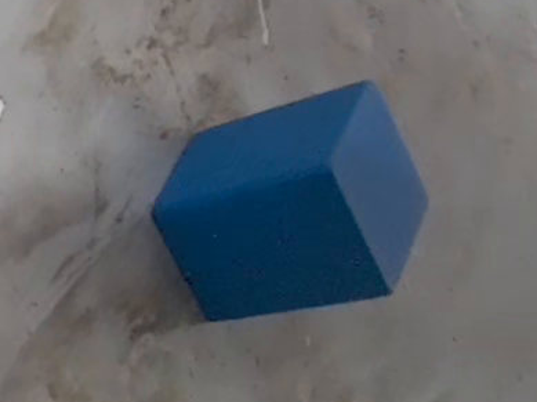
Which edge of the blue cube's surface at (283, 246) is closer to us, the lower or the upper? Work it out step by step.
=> Normal (right, down, forward): [-0.21, 0.54, -0.81]
Result: Upper
